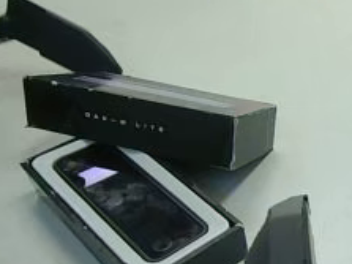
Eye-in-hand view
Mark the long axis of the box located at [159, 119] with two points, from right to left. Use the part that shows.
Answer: [273, 142] and [23, 93]
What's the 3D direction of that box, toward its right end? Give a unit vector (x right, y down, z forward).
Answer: [0.89, 0.16, -0.43]
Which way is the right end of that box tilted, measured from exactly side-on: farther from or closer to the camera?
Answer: Closer.
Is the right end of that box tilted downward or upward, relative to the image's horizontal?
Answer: Down.
